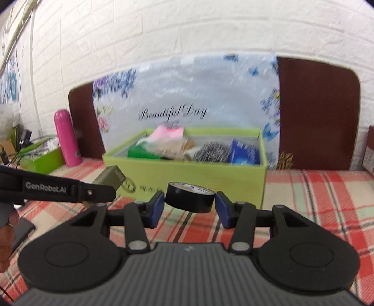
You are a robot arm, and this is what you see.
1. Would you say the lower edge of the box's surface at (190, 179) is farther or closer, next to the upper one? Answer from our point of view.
Farther.
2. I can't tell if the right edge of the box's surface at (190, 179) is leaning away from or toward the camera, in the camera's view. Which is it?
Toward.
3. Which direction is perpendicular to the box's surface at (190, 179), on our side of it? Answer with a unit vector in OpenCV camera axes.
x=-0.33, y=0.43, z=-0.84
